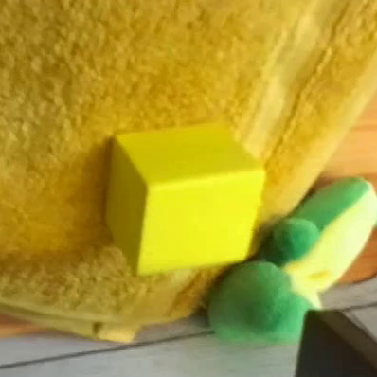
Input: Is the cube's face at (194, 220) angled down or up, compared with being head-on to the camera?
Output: down
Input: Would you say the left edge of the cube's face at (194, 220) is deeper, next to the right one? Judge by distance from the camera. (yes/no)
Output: no
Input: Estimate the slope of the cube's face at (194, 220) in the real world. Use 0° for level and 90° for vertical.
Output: 1 degree
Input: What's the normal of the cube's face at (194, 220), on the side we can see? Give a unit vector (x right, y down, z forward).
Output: (0.41, 0.48, -0.77)
